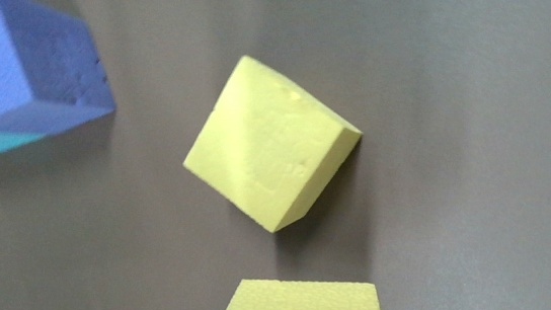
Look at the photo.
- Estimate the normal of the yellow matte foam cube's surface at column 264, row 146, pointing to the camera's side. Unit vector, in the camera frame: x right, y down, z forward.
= x=-0.35, y=0.01, z=-0.94
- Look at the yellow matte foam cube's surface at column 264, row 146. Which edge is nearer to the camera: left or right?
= Right.
